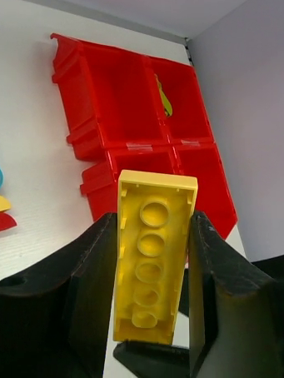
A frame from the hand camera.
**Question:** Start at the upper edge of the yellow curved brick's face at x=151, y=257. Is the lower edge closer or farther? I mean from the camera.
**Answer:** farther

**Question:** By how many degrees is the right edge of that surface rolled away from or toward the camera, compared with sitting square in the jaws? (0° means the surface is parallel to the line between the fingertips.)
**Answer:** toward the camera by 4°

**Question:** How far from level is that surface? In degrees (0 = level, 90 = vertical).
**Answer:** 59°

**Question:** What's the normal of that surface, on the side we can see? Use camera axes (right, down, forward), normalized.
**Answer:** (-0.13, 0.33, -0.93)

